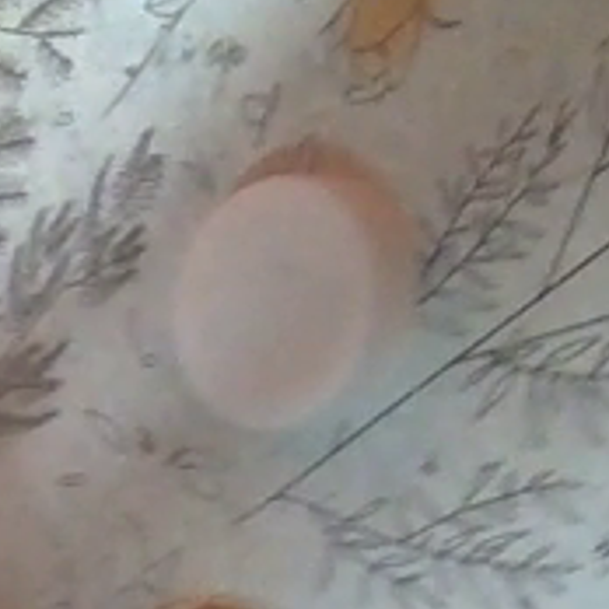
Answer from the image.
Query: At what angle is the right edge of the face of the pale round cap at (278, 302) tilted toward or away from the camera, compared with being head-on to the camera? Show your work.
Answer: Normal (right, down, forward): [-0.60, -0.04, -0.80]
Result: 38° toward
